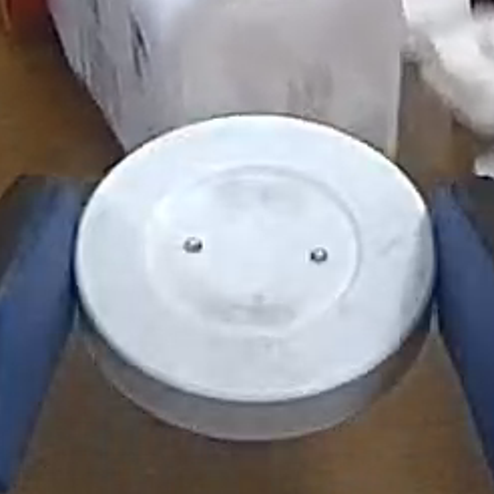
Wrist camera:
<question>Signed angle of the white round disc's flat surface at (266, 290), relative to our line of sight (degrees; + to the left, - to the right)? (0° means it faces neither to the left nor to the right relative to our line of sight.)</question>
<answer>-1</answer>
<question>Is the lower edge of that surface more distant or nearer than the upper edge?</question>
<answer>nearer</answer>
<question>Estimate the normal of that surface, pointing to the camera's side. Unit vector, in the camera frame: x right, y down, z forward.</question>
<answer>[0.00, -0.54, -0.84]</answer>
